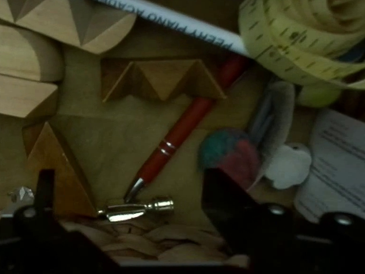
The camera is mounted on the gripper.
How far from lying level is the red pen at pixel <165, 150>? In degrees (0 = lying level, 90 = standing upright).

2 degrees.

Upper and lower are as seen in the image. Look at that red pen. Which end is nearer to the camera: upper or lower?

The upper end.

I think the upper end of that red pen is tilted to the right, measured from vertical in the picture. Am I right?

Yes.

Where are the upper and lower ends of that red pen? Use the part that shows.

<209, 95> and <124, 201>

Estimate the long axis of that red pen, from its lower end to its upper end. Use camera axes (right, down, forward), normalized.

[0.59, -0.78, -0.18]

